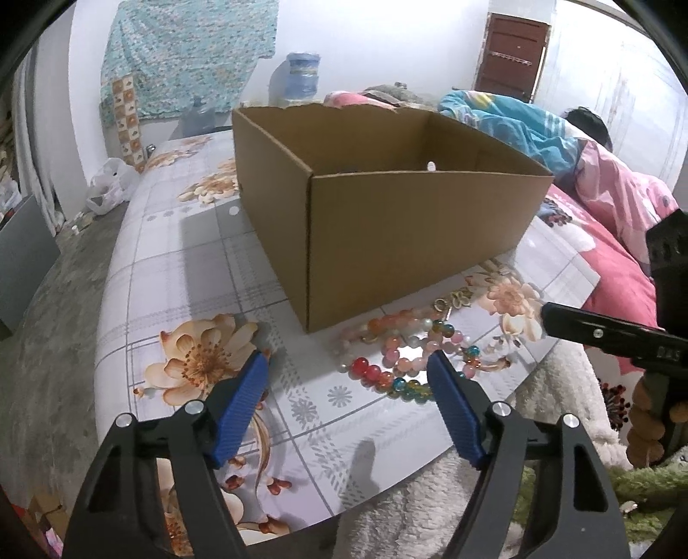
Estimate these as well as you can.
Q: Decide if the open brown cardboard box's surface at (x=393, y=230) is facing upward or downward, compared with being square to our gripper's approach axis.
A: Downward.
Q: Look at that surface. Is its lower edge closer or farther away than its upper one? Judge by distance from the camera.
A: Farther away.
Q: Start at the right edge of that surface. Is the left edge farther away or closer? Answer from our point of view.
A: Closer.
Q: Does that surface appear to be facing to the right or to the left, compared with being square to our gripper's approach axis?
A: To the right.
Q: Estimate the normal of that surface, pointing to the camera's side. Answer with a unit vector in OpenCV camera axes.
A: (0.46, 0.69, -0.56)
